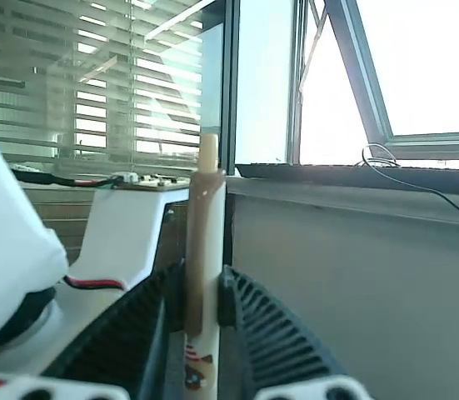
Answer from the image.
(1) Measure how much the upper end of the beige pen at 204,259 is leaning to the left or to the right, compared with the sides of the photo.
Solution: 2° to the right
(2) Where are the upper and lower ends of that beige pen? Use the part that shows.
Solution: 209,134 and 198,399
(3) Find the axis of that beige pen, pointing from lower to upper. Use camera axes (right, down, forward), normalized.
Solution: x=0.04, y=-1.00, z=-0.01
